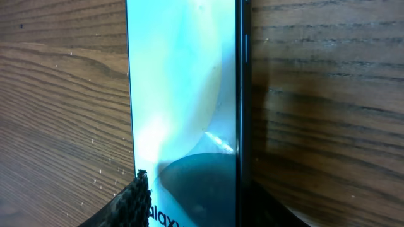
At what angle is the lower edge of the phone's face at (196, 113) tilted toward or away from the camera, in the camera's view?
away from the camera by 2°

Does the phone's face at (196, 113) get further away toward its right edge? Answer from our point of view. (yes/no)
no

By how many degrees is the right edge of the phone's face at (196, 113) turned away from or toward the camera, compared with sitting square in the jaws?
toward the camera by 25°

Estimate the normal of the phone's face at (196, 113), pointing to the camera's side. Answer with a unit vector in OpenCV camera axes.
(-0.41, 0.03, -0.91)

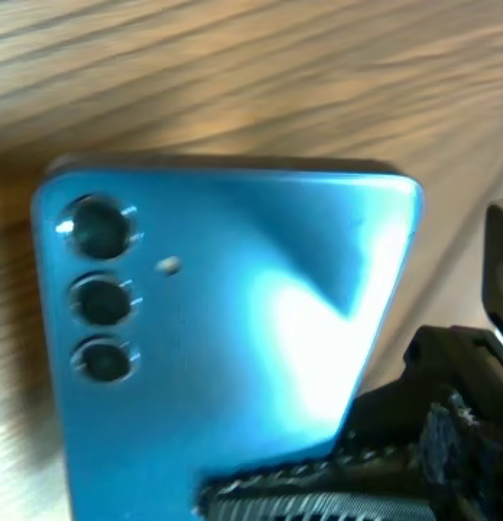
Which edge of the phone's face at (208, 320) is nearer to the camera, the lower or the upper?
the upper edge

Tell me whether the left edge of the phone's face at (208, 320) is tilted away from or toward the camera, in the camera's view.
toward the camera

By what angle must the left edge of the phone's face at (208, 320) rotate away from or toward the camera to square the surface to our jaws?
turn it away from the camera by 3°

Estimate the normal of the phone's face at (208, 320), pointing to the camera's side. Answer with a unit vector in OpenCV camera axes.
(0.21, 0.50, -0.84)

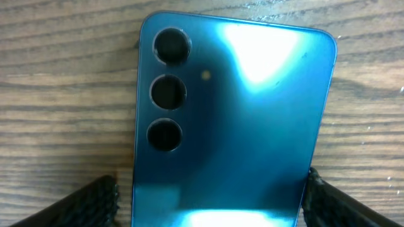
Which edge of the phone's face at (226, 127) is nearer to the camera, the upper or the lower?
the upper edge

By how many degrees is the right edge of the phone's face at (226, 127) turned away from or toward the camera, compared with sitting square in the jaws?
away from the camera by 2°

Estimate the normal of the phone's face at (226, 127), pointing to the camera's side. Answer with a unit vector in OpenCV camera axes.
(0.03, 0.19, -0.98)

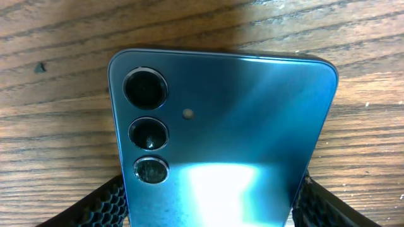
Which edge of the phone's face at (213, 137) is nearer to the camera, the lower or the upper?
the upper edge

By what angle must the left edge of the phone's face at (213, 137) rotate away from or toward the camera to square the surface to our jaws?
turn it away from the camera by 1°

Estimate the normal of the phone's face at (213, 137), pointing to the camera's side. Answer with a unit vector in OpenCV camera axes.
(0.00, 0.41, -0.91)

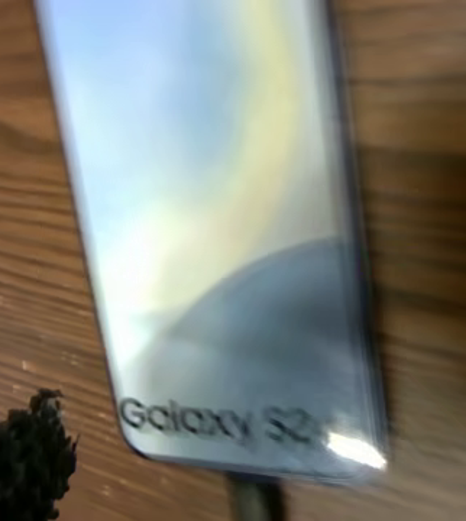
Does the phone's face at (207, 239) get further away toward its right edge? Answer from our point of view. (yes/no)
no

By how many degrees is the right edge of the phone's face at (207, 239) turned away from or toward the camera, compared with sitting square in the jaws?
toward the camera by 18°

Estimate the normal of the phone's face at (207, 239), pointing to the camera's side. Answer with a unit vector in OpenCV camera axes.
(-0.47, 0.19, -0.86)

